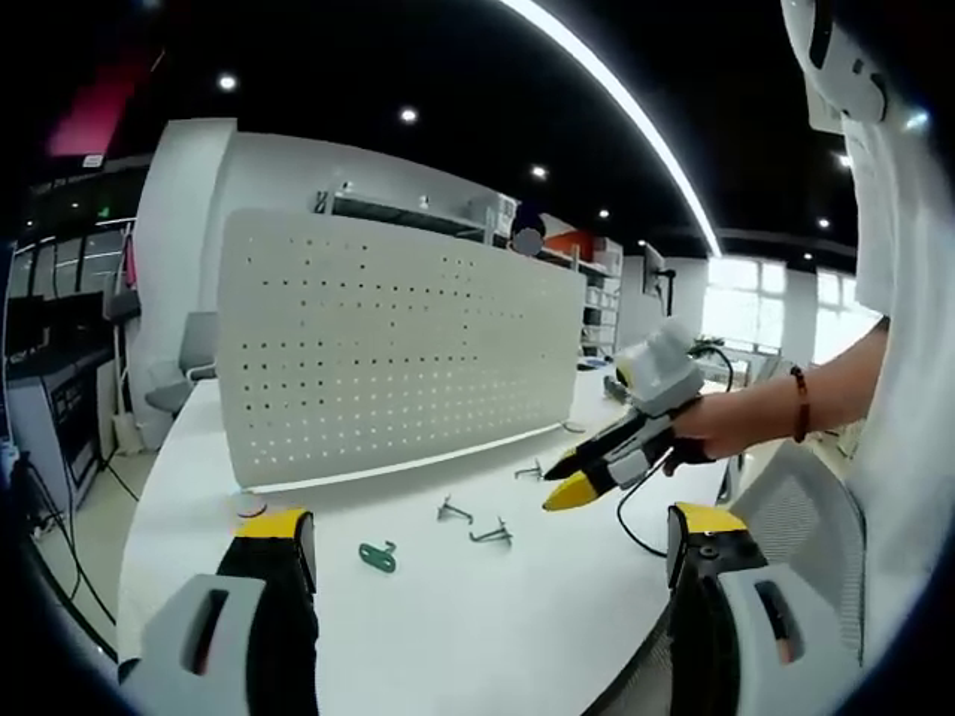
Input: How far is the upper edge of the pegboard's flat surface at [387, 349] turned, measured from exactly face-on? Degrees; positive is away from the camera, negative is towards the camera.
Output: -9
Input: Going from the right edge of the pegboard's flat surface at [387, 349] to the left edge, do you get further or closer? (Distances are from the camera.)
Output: closer
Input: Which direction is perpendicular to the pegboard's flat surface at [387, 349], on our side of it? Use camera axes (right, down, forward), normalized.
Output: x=0.62, y=0.17, z=-0.76
